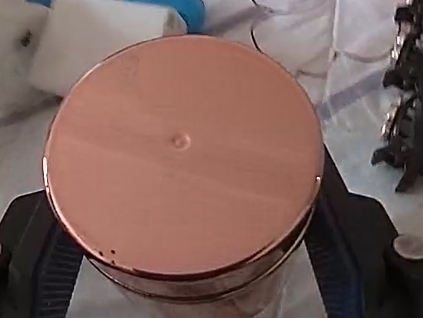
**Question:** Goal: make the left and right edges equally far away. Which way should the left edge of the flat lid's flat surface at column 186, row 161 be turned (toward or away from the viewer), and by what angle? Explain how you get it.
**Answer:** Normal (right, down, forward): [-0.04, -0.42, -0.91]
Result: turn it toward the viewer by 5 deg

